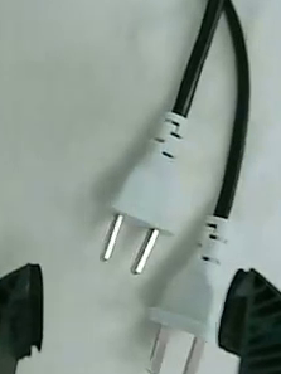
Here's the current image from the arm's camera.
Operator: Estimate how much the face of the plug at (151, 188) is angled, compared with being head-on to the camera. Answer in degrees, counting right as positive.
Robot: 4
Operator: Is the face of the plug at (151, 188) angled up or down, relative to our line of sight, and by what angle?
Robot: Up by 2 degrees.
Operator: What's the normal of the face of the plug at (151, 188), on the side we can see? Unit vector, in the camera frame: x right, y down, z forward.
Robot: (0.04, -0.03, -1.00)
